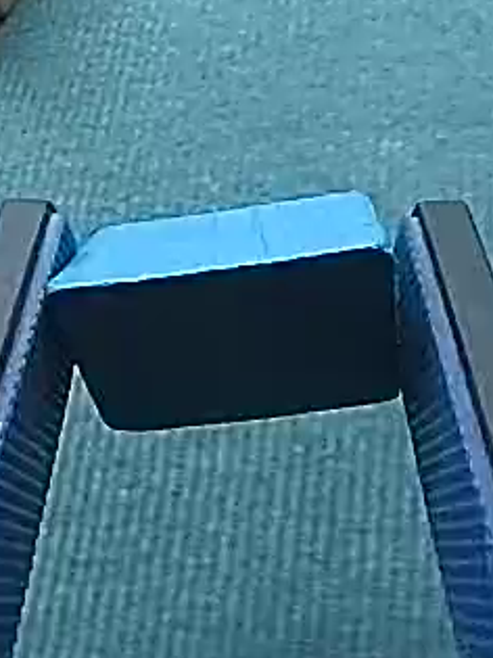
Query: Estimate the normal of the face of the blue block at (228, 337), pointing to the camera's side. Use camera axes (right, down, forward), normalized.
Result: [-0.01, 0.76, -0.65]
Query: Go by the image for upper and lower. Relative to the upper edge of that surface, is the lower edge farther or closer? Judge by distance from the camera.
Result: Farther.
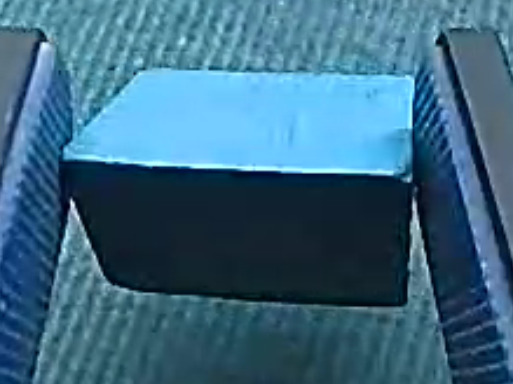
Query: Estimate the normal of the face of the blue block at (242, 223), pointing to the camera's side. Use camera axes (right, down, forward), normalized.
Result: [-0.11, 0.84, -0.54]
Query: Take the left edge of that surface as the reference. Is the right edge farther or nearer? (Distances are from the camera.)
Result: Nearer.
